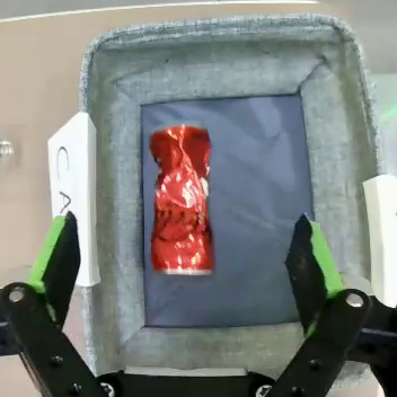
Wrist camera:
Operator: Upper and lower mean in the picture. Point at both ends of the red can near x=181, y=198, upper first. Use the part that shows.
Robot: x=182, y=124 and x=180, y=273
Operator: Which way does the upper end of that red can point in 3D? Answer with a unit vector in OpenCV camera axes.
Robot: (0.00, -0.99, 0.13)
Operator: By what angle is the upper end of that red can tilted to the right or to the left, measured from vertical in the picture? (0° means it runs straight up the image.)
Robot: 1° right
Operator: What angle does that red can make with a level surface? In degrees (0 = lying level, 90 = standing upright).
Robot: 1°
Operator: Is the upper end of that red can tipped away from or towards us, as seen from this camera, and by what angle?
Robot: 8° away
